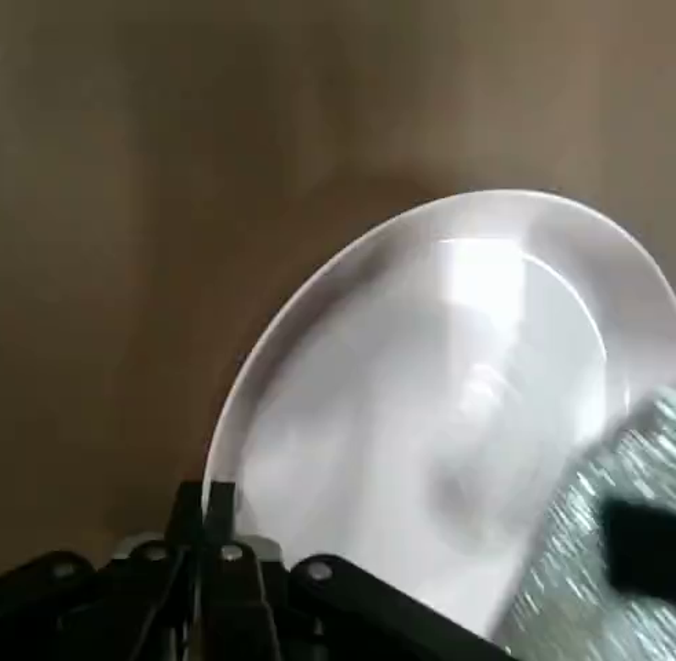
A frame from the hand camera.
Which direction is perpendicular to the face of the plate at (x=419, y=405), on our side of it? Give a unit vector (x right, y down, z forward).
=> (0.45, 0.18, -0.87)
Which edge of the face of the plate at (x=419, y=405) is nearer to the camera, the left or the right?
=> the left edge
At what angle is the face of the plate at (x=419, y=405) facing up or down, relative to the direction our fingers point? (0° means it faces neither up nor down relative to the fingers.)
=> 4° down
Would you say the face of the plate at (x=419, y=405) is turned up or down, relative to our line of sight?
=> down
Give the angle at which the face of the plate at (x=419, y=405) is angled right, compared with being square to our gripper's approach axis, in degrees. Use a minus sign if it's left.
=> 18
